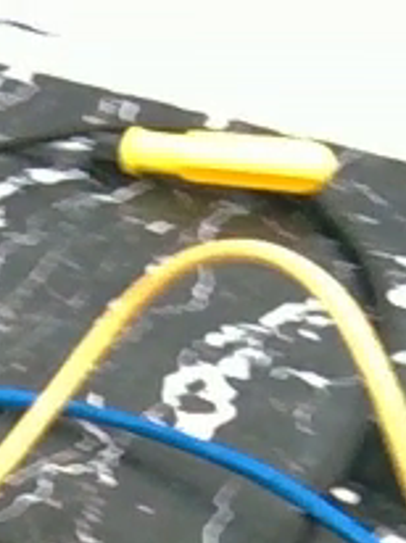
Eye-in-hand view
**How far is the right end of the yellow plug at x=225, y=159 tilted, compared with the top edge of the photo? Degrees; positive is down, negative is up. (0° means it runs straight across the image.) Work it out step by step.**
Ends: right x=336, y=171; left x=118, y=148
Result: 6

